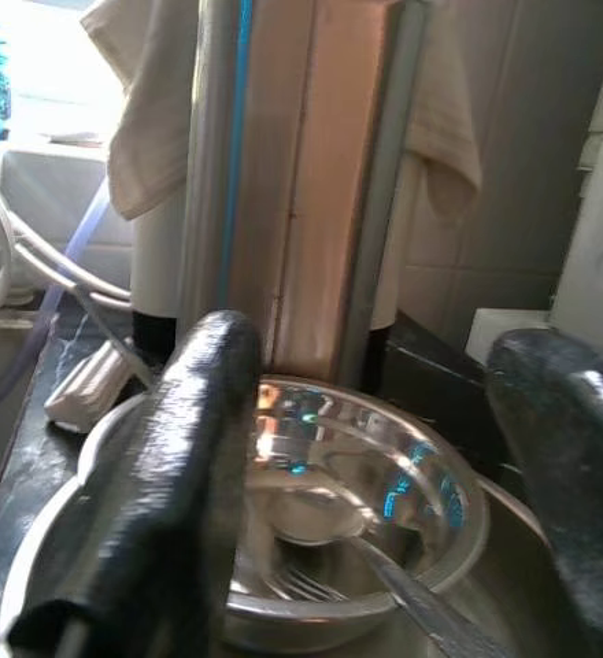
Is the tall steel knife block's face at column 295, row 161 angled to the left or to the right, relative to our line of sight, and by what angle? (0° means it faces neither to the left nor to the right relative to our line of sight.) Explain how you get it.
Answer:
Normal (right, down, forward): (-0.02, 0.31, -0.95)
Result: left by 2°
